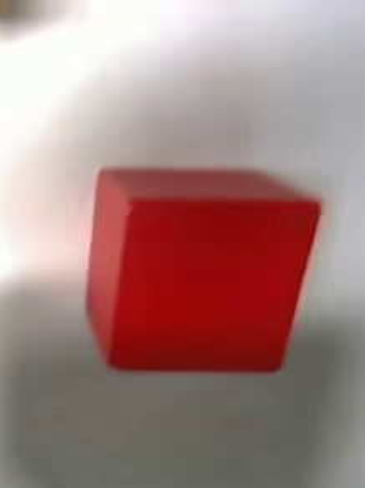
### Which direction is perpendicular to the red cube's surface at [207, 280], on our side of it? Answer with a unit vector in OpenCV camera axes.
(0.26, 0.28, -0.92)

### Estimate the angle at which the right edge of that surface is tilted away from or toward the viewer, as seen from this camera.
away by 18°

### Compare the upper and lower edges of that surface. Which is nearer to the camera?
upper

